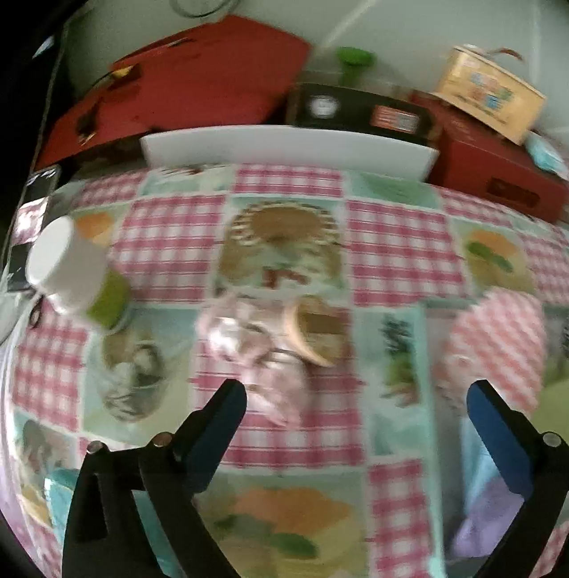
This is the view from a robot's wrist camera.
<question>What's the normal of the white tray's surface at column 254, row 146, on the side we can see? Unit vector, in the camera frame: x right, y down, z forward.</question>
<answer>x=-0.07, y=0.75, z=-0.66</answer>
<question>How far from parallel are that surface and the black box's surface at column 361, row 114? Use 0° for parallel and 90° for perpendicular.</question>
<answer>12°.</answer>
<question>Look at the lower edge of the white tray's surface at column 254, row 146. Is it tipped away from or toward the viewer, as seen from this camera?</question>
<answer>Away from the viewer.</answer>
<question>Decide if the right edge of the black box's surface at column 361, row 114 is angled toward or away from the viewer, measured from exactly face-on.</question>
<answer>Away from the viewer.</answer>
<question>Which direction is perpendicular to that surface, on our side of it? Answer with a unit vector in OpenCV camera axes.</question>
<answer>x=0.09, y=0.65, z=-0.75</answer>
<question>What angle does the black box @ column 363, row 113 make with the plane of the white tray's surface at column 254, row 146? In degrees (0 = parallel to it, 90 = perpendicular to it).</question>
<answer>9°.</answer>
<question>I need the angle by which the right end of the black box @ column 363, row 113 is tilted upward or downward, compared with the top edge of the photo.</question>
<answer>11° downward.</answer>
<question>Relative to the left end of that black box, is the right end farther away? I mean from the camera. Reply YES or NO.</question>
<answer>YES</answer>
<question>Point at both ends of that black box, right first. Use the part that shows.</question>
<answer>column 436, row 132 and column 287, row 103</answer>
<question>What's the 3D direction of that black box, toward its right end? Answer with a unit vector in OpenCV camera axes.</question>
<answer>x=1.00, y=-0.03, z=0.09</answer>
